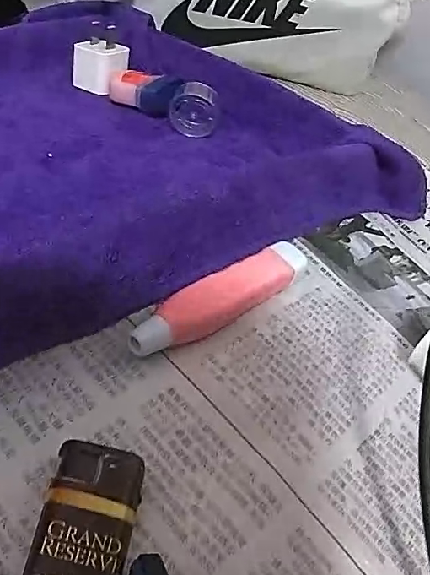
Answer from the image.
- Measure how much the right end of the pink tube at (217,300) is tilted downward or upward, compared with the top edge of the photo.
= 30° up
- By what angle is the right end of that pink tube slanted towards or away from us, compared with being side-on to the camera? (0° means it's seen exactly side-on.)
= 42° away
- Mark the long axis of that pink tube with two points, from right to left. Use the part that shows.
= (302,252) and (132,349)
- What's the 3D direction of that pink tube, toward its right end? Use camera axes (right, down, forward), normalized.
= [0.67, -0.37, 0.65]
